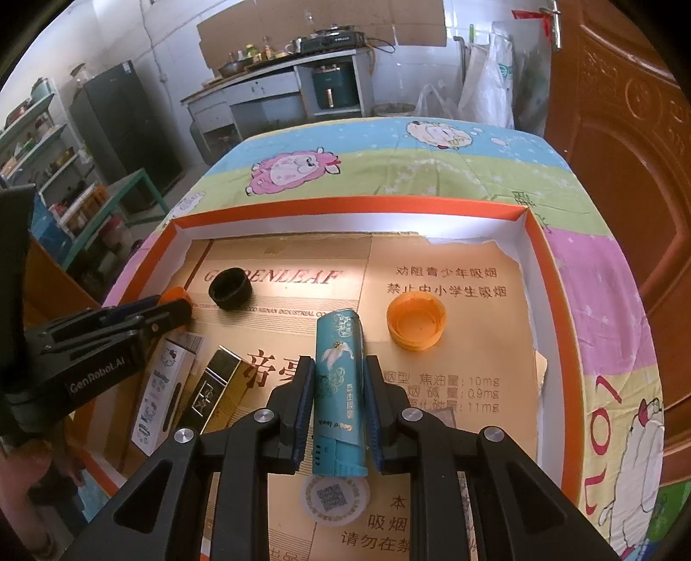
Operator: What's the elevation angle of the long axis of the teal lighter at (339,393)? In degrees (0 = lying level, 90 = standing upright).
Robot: 1°
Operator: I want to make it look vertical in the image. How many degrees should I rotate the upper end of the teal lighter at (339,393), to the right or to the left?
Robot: turn it 1° left
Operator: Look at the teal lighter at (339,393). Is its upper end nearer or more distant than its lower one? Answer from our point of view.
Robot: more distant
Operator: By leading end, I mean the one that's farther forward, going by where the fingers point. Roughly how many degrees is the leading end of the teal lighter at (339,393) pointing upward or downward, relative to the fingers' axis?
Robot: 38° up
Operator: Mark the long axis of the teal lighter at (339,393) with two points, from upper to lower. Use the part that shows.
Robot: (341,309) and (337,476)
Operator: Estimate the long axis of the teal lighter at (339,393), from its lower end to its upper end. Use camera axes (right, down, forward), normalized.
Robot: (0.01, -0.76, 0.65)
